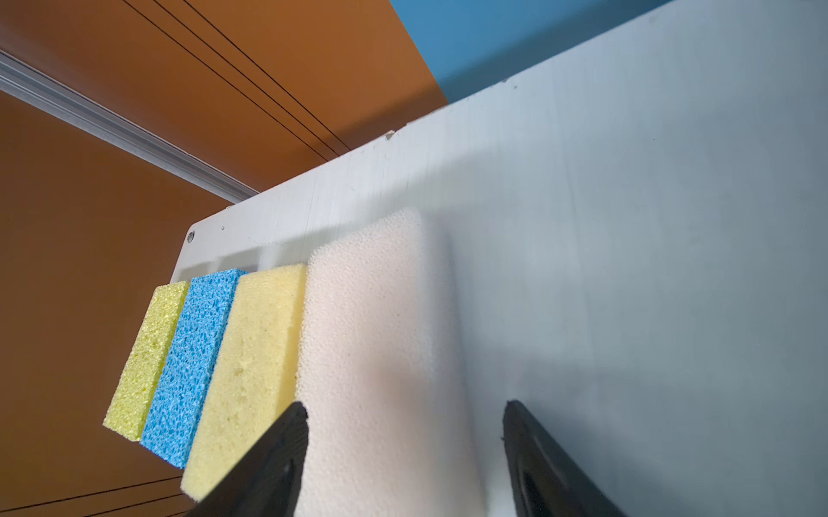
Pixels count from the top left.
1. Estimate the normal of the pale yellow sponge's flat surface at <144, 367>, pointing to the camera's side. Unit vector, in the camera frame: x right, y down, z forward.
x=-0.51, y=-0.32, z=-0.80
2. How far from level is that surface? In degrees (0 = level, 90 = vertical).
2 degrees
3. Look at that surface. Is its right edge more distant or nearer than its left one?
Nearer
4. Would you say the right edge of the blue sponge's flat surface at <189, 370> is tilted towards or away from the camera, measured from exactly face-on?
Towards
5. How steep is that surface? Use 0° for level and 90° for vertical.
0 degrees
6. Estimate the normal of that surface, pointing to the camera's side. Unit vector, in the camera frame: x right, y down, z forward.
x=-0.52, y=-0.31, z=-0.79
